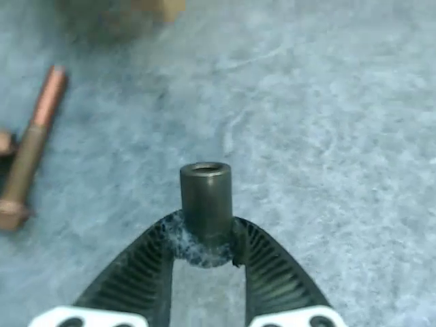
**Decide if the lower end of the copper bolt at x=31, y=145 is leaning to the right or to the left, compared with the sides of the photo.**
to the left

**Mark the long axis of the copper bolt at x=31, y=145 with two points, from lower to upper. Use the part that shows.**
x=3, y=229 and x=59, y=66

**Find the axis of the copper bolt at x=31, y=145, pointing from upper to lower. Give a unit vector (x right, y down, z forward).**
x=-0.23, y=0.96, z=-0.16

